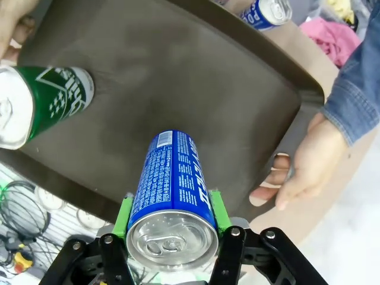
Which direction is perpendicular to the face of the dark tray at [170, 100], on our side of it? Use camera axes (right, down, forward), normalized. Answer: x=0.14, y=0.31, z=-0.94
